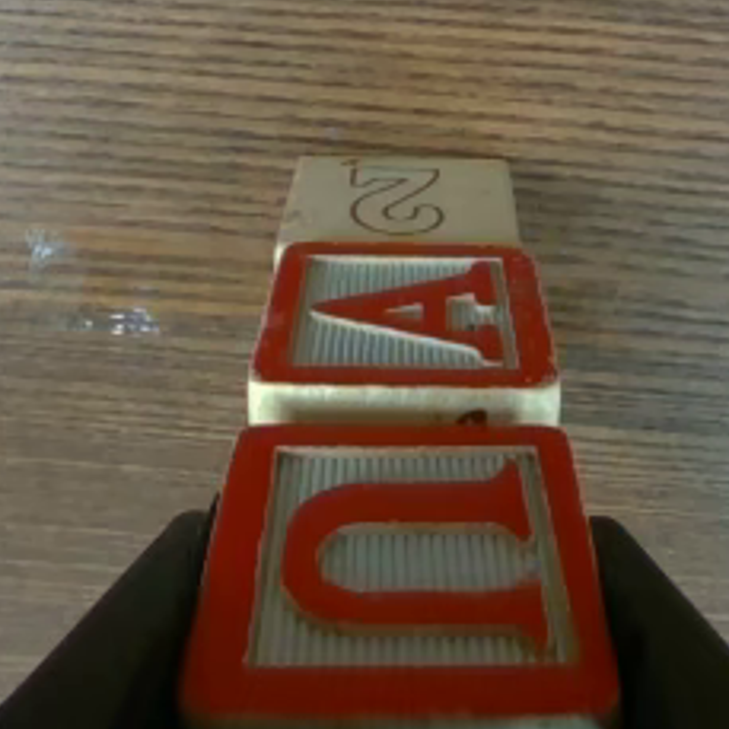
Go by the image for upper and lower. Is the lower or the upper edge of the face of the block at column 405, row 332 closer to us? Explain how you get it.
Normal (right, down, forward): (-0.03, -0.84, -0.55)
Result: the lower edge
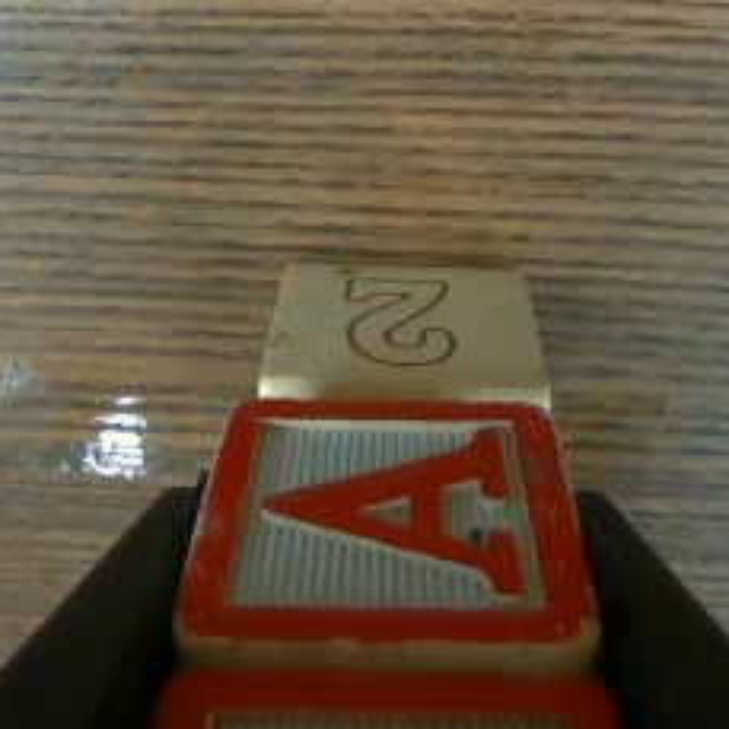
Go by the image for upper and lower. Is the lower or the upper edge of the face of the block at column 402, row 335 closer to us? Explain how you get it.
Normal (right, down, forward): (0.02, -0.90, -0.43)
Result: the lower edge
